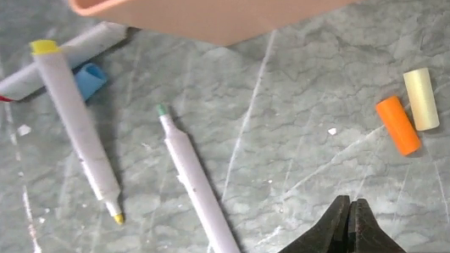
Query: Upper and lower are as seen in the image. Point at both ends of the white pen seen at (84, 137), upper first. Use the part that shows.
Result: (42, 40) and (120, 223)
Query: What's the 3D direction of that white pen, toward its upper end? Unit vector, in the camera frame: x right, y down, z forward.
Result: x=-0.24, y=-0.95, z=-0.19
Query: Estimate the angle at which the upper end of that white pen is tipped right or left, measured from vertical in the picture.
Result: 23° left.
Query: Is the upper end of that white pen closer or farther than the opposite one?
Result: Closer.
